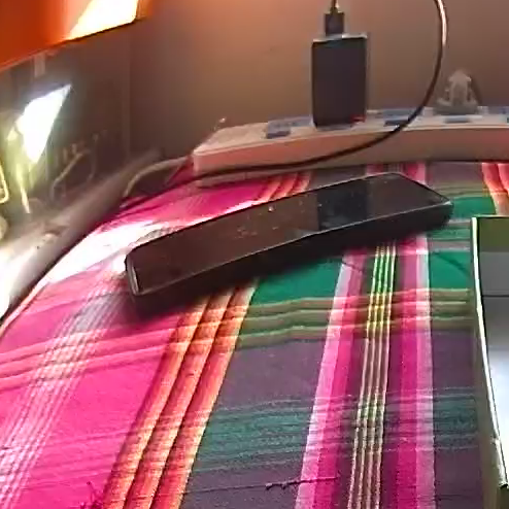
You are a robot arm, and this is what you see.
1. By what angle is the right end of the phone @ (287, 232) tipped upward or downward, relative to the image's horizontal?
16 degrees up
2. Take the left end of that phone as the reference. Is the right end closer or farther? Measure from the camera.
Farther
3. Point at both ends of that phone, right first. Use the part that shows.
(450, 194) and (129, 288)
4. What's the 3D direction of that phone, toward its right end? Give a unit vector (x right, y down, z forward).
[0.95, -0.26, 0.18]
